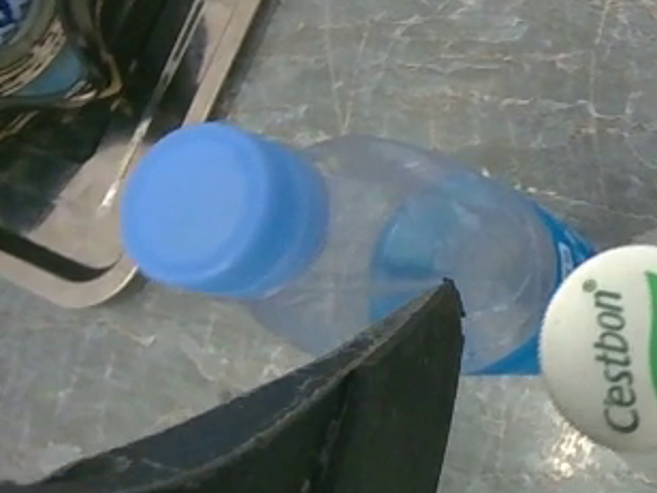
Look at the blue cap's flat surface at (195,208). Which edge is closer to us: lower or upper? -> Lower.
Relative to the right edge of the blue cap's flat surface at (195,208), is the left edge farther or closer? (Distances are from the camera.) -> Farther.
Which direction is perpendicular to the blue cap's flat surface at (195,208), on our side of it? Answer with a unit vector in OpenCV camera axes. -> x=-0.53, y=-0.11, z=-0.84
